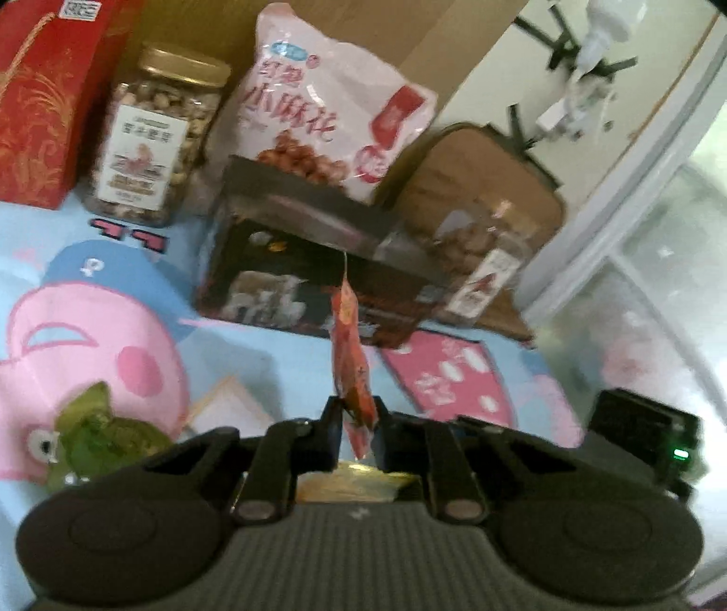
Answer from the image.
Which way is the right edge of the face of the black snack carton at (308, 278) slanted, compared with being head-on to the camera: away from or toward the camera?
away from the camera
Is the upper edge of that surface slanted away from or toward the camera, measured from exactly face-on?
toward the camera
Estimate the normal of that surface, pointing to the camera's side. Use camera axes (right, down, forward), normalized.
[0.34, 0.65, -0.68]
